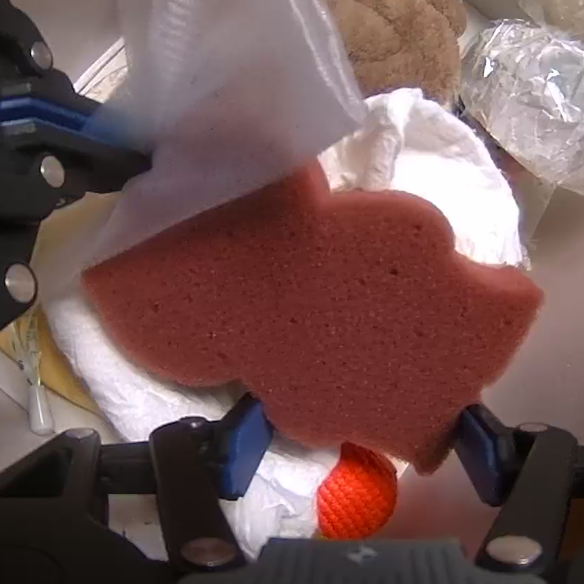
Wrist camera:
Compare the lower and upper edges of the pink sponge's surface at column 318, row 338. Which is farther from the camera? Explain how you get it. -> Normal (right, down, forward): [-0.21, 0.23, -0.95]
Result: lower
